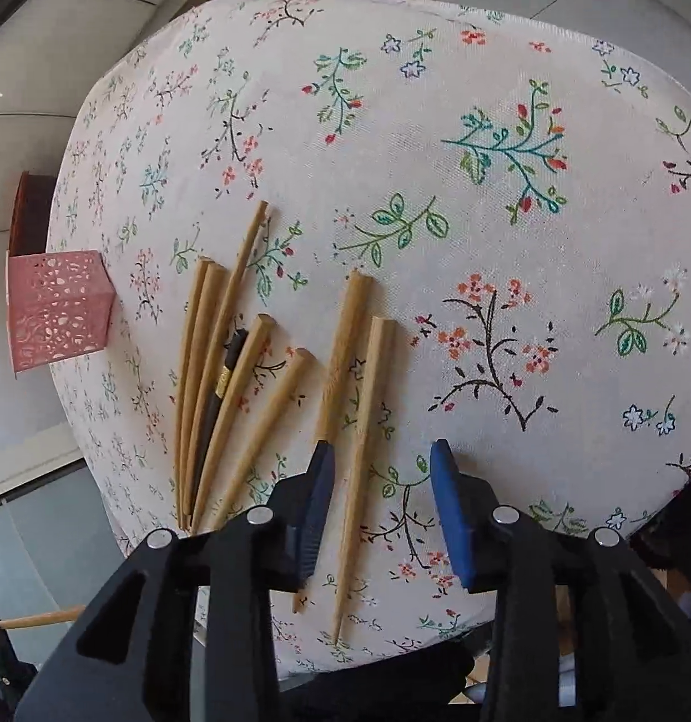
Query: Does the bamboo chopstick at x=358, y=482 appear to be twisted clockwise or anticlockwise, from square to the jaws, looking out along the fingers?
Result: Clockwise
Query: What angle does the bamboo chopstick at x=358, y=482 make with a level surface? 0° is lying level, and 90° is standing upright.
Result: 0 degrees
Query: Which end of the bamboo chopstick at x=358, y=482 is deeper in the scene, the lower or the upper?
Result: The lower end
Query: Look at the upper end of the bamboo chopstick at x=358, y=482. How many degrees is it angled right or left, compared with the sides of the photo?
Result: Right by 9 degrees
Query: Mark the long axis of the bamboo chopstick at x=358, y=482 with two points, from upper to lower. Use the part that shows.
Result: x=383, y=318 and x=334, y=642
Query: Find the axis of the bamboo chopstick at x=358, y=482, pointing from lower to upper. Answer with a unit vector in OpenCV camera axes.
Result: (0.12, -0.95, -0.30)
